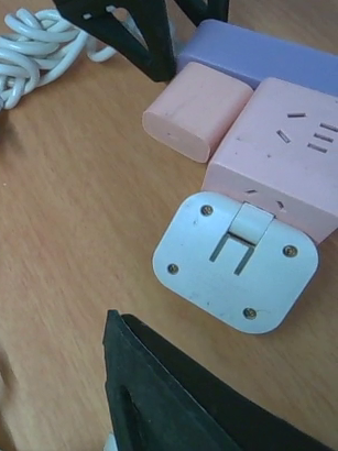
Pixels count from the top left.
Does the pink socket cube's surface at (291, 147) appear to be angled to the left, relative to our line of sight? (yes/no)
No.
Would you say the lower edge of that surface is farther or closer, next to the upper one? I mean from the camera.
Closer.
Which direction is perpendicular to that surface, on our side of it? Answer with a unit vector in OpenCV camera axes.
x=0.08, y=-0.37, z=-0.92
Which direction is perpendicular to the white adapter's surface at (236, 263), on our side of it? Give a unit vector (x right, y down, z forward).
x=-0.16, y=0.04, z=-0.99
